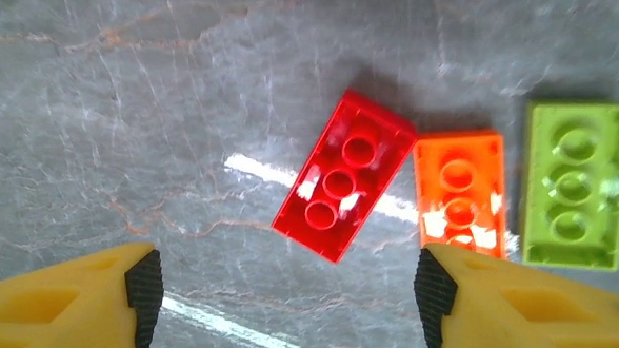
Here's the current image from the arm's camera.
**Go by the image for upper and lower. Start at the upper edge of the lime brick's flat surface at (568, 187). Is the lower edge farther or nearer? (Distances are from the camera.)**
farther

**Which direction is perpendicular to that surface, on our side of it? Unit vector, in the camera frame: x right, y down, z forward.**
[-0.21, 0.37, -0.90]

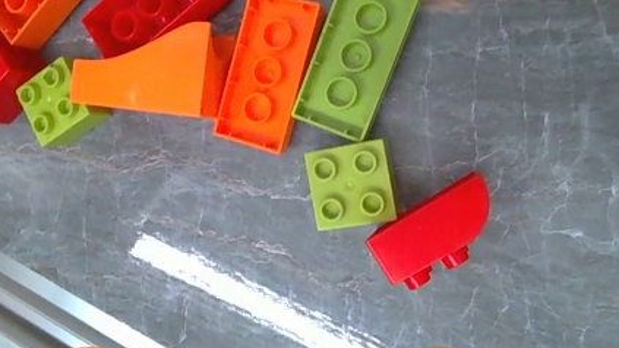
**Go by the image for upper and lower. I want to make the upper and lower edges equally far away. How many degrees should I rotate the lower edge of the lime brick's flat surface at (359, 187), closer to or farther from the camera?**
turn it 3 degrees closer to the camera

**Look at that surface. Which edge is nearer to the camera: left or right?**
right

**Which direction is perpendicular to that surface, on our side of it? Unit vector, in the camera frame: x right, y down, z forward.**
[-0.25, 0.03, -0.97]

